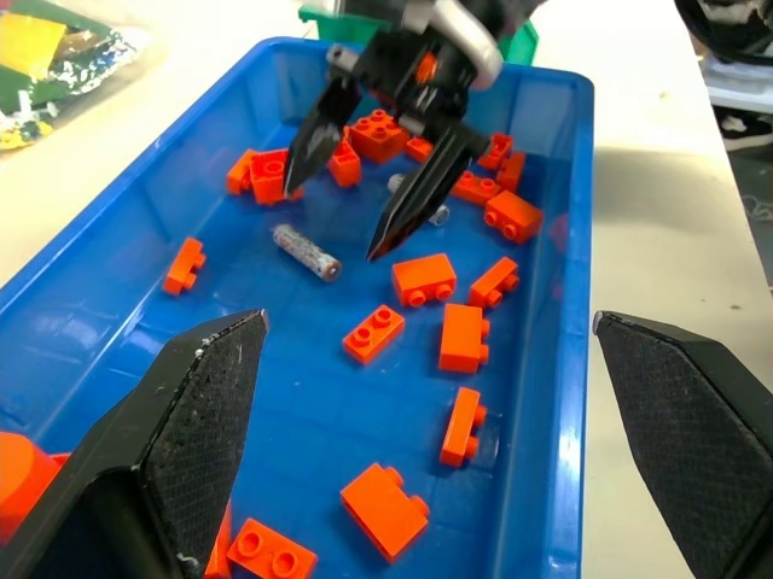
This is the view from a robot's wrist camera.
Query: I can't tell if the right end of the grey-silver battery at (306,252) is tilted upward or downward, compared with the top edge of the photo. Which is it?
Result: Downward.
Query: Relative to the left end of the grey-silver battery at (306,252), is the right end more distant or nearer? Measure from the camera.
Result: Nearer.
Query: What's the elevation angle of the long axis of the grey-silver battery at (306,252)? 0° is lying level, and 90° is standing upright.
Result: 1 degree.
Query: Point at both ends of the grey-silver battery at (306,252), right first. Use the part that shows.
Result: (337,276) and (274,227)
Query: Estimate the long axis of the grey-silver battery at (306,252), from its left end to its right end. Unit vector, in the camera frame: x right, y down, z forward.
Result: x=0.71, y=0.53, z=-0.46
